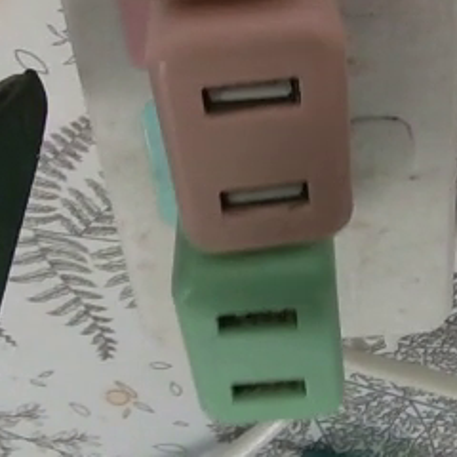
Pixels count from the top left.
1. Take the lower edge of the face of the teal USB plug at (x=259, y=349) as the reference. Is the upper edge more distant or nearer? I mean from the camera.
nearer
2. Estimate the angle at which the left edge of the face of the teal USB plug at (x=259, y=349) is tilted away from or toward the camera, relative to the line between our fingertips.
toward by 3°
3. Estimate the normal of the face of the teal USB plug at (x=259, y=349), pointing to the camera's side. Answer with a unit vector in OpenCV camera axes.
x=-0.02, y=0.70, z=-0.71
